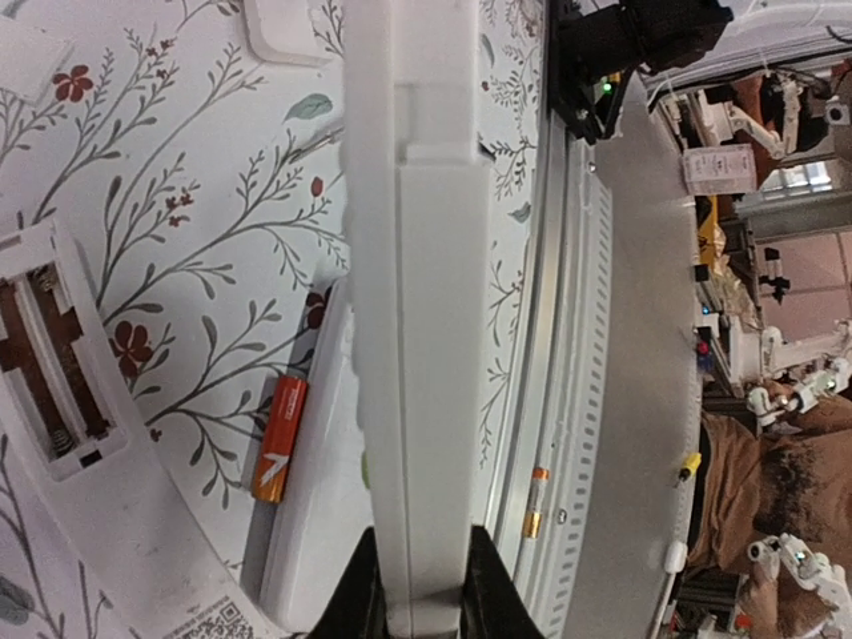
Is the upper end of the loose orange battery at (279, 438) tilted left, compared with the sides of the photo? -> Nope
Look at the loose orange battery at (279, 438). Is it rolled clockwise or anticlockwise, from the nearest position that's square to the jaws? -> Clockwise
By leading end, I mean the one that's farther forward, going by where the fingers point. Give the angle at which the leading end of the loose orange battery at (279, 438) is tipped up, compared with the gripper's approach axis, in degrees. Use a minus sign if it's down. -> 45
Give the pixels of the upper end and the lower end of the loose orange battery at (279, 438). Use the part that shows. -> (295, 375) and (263, 502)
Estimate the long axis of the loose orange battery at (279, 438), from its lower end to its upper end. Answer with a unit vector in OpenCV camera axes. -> x=0.21, y=-0.93, z=0.31
